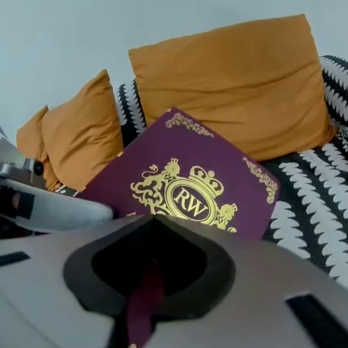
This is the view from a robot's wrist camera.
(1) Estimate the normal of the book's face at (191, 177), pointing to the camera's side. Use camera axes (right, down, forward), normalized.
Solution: x=0.12, y=-0.26, z=-0.96
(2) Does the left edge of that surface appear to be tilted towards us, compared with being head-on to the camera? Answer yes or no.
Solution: yes
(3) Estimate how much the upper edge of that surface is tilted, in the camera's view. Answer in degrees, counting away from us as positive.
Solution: 14
